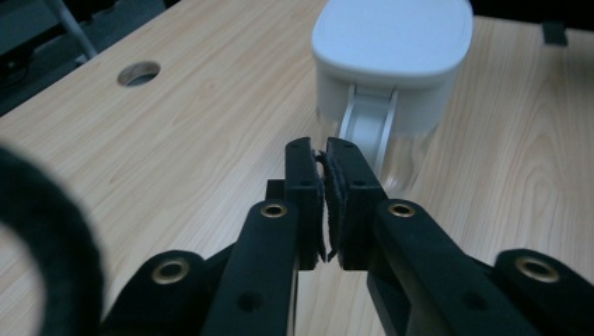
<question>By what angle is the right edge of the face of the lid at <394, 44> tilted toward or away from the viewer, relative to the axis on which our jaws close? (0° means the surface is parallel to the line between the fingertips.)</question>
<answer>Toward by 5 deg</answer>
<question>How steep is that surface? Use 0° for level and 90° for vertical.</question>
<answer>6 deg</answer>
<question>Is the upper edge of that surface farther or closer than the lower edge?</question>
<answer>Farther</answer>
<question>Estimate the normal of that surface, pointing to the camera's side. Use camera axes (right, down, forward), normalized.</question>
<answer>x=-0.09, y=-0.53, z=-0.85</answer>
